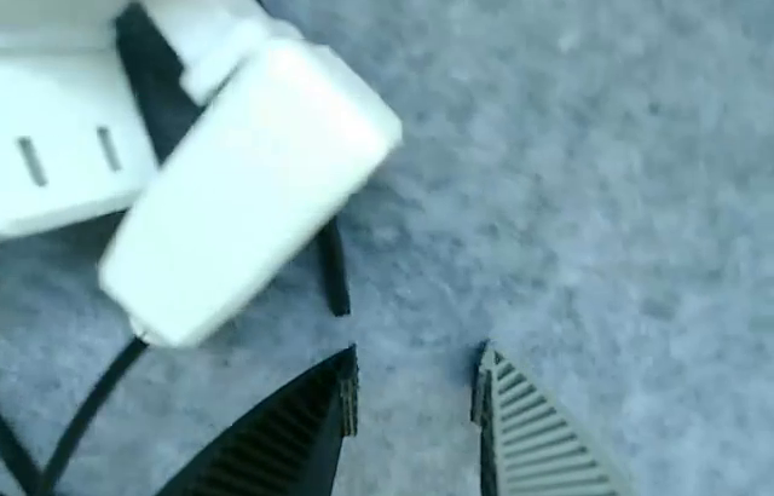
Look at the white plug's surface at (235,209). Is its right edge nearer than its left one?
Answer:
yes
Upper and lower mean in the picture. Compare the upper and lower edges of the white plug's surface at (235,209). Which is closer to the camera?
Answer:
the upper edge
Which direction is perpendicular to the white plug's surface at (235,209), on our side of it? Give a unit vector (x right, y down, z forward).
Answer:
x=-0.10, y=0.30, z=-0.95
